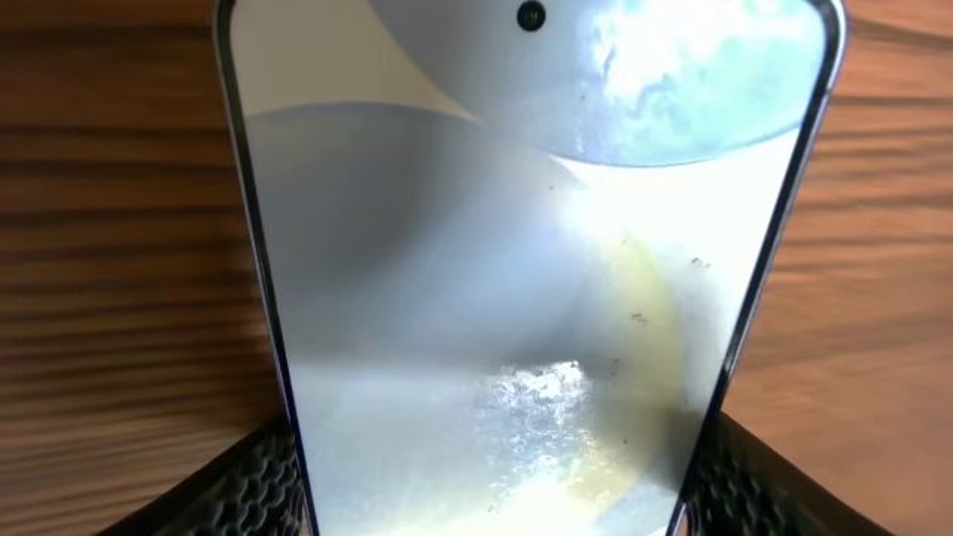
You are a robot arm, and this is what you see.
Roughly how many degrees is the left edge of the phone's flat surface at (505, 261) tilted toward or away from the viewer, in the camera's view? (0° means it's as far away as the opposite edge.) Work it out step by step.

Normal (right, down, forward): [0.00, 0.50, -0.87]
Result: toward by 4°

